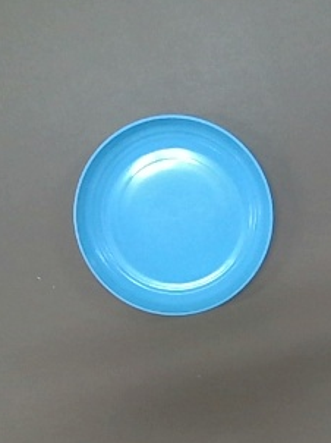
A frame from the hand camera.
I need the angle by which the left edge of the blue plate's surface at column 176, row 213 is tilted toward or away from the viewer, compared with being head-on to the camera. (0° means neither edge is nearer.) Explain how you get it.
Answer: Normal (right, down, forward): [-0.07, 0.08, -0.99]
Result: 3° away
